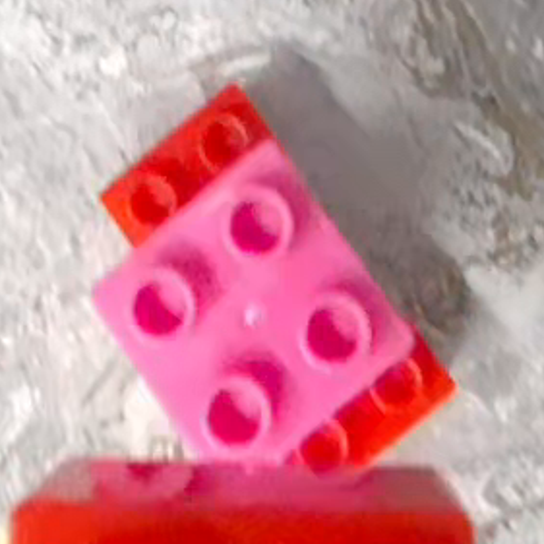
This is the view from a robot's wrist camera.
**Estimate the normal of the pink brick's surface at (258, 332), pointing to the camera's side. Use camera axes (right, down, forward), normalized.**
x=-0.14, y=0.01, z=-0.99

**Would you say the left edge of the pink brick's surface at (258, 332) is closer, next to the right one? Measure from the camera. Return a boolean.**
False

